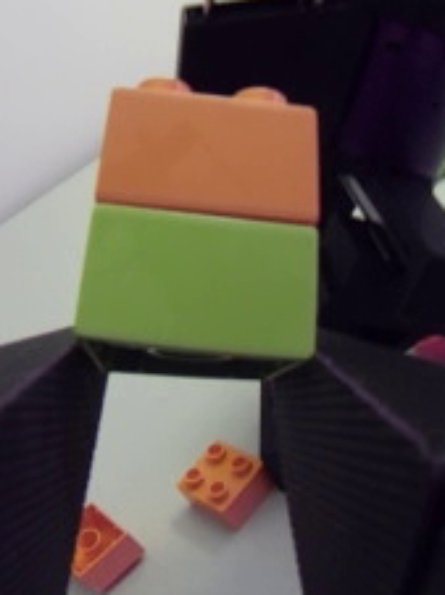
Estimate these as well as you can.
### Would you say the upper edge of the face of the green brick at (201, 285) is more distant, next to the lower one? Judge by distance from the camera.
Yes.

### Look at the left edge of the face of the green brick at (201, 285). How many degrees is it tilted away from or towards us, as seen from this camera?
3 degrees towards us.

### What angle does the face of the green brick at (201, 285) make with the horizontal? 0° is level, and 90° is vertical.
49 degrees.

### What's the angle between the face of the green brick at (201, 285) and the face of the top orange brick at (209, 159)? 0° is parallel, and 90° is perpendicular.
2 degrees.

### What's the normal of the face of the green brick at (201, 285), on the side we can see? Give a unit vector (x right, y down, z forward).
[0.09, -0.15, -0.99]

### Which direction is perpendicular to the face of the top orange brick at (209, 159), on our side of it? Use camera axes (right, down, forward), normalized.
[0.11, -0.11, -0.99]

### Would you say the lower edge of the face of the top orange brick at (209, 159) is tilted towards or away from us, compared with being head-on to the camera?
Towards us.

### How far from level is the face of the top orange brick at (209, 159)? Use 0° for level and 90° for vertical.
52 degrees.

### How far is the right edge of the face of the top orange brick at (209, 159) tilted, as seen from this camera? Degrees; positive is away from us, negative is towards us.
5

